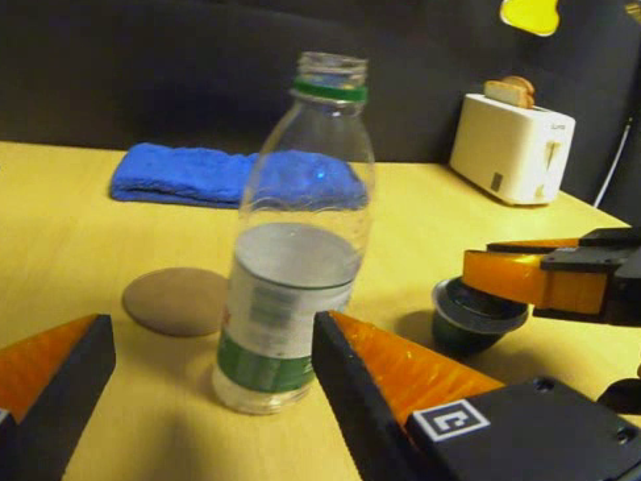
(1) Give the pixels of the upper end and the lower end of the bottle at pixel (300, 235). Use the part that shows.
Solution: (337, 55) and (244, 411)
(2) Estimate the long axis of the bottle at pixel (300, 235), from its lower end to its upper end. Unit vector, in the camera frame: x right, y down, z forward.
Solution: x=0.21, y=-0.89, z=-0.41
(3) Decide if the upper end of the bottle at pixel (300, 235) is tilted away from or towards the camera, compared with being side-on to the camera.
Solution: towards the camera
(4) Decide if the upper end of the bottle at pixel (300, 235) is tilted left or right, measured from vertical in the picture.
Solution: right
